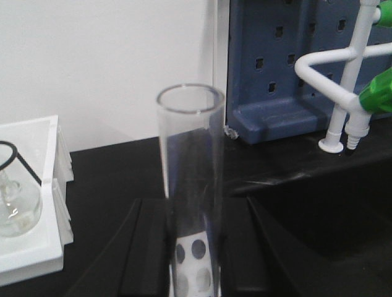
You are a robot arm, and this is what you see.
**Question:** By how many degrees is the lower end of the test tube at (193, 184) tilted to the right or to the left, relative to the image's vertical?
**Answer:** 0°.

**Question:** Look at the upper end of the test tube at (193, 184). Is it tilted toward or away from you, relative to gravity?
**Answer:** Away.

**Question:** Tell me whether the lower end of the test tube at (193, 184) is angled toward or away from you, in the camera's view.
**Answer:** Away.

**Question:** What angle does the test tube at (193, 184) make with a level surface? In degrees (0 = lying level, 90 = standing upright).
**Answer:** 74°.

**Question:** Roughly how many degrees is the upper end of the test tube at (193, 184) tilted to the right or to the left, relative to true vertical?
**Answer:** Right by 2°.

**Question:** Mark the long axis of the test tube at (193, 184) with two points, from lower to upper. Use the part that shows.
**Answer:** (193, 296) and (194, 83)

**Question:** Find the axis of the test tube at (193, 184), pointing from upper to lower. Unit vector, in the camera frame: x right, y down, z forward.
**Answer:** [-0.01, 0.94, 0.33]

